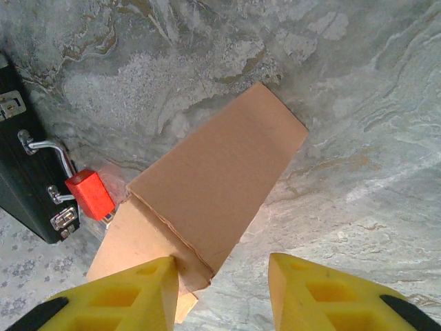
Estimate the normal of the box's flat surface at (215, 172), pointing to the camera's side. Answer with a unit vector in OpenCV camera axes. [0.47, -0.45, -0.76]
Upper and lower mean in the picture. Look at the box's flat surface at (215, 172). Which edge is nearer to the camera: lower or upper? Lower
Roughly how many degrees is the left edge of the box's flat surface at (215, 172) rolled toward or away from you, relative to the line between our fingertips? Toward by 29°
